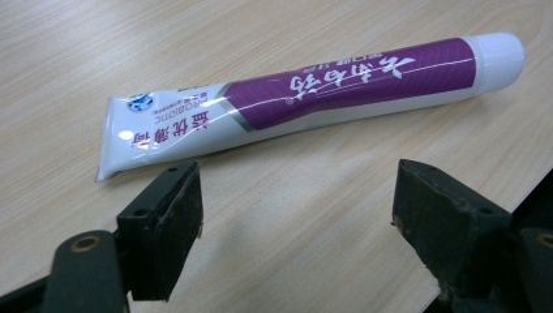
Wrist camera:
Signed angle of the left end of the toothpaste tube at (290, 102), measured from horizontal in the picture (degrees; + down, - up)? 12
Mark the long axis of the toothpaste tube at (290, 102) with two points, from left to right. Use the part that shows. (86, 145) and (523, 54)
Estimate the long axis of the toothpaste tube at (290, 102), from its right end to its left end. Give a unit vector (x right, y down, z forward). (-0.98, 0.19, 0.07)
